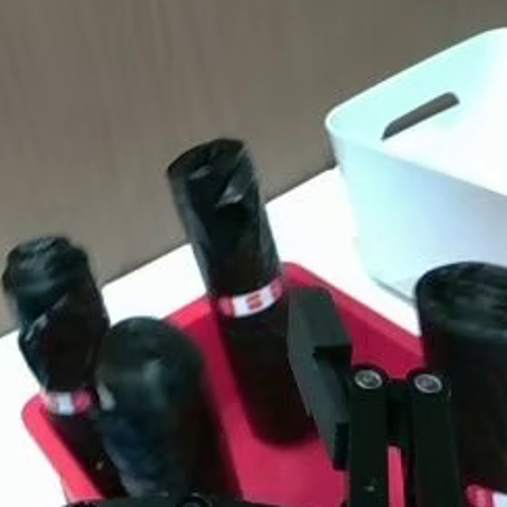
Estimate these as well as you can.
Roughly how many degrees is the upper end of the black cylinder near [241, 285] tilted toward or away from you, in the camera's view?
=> Toward by 30 degrees
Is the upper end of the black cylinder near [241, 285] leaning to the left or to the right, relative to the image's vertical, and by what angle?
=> Left by 15 degrees
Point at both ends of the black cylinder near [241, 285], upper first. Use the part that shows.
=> [203, 143] and [283, 442]
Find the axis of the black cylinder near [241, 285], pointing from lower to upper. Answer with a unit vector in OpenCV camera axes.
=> (-0.21, -0.86, -0.46)
